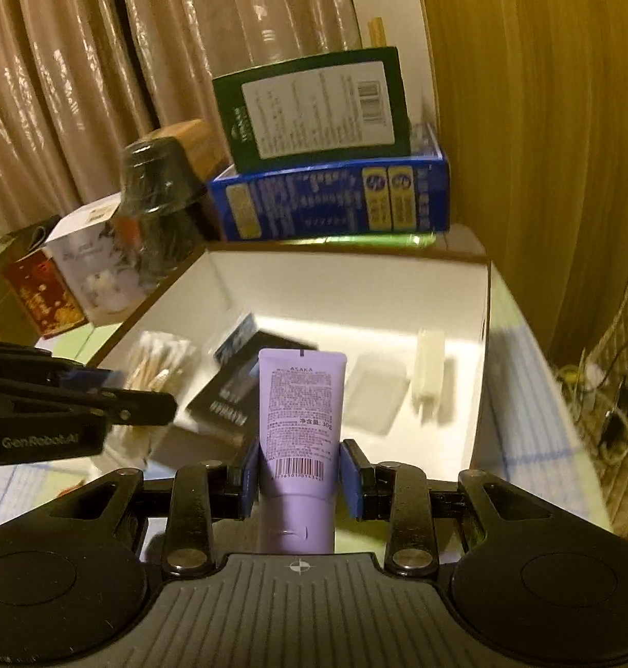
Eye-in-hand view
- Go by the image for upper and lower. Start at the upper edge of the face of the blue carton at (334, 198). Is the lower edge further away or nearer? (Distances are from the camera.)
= further away
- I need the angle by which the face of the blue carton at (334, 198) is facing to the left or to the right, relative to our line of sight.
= 9 deg left
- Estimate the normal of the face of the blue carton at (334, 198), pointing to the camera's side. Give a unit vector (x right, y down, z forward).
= [-0.20, 0.67, -0.71]
